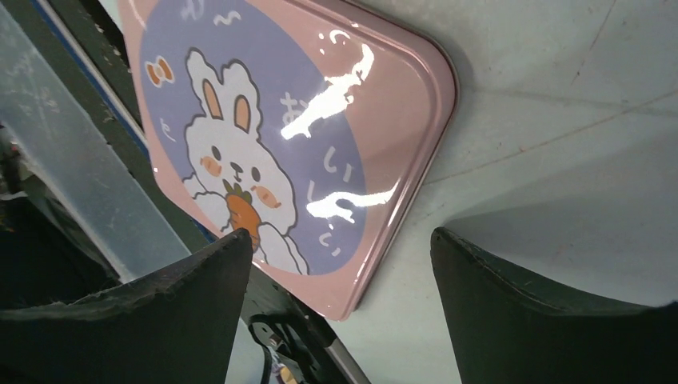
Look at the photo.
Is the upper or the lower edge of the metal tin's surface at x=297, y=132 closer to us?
Upper.
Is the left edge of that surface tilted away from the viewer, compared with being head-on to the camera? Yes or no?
Yes.
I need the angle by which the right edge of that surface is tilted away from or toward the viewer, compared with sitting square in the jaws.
Toward by 34 degrees.
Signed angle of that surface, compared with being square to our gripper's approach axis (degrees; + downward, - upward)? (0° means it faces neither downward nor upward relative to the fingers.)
-14
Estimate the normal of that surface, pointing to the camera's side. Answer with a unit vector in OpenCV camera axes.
(-0.56, 0.50, -0.66)
